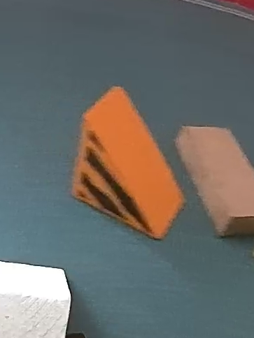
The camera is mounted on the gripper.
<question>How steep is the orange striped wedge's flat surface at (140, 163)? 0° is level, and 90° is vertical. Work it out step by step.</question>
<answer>Normal (right, down, forward): [0.77, -0.21, -0.60]
Up: [0.23, -0.74, -0.63]
Result: 45 degrees</answer>
